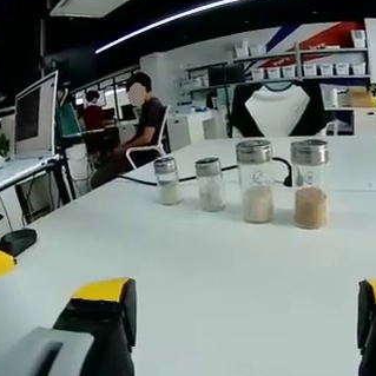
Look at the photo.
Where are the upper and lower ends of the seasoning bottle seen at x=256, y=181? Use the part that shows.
x=252, y=139 and x=259, y=223
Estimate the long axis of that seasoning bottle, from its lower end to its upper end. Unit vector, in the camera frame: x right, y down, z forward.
x=-0.15, y=-0.94, z=-0.31
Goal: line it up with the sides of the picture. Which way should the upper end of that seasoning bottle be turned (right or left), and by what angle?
Turn it 4 degrees right.
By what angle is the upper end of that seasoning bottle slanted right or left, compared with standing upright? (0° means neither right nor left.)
0 degrees.
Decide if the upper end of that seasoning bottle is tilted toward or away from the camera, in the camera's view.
Toward.
